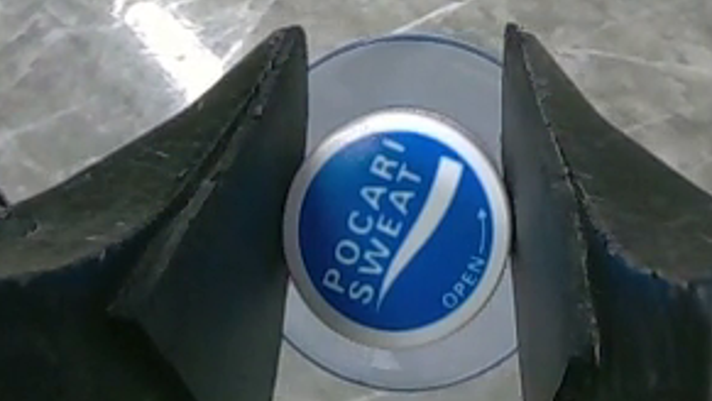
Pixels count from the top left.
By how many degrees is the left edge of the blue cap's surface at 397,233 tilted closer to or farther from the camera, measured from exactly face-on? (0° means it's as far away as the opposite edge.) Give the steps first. Normal (right, down, forward): (-0.08, 0.03, -1.00)
Result: Farther from the camera by 2 degrees
